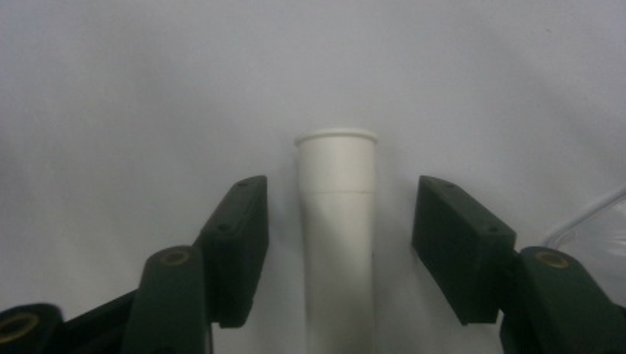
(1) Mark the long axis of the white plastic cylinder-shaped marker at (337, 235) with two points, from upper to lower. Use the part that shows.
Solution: (334, 129) and (342, 353)
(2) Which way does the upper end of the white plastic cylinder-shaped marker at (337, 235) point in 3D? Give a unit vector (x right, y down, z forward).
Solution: (-0.03, -1.00, 0.04)
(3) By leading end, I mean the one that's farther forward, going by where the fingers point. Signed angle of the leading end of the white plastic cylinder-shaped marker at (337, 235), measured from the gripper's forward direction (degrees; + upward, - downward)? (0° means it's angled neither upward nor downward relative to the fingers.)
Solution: 70
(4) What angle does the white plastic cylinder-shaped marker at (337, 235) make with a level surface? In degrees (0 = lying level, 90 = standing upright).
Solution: 7 degrees
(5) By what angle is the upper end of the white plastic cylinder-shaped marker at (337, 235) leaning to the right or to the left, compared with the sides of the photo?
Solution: To the left by 2 degrees
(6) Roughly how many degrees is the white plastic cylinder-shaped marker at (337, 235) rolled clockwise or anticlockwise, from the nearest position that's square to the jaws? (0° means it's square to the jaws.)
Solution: Anticlockwise by 2 degrees
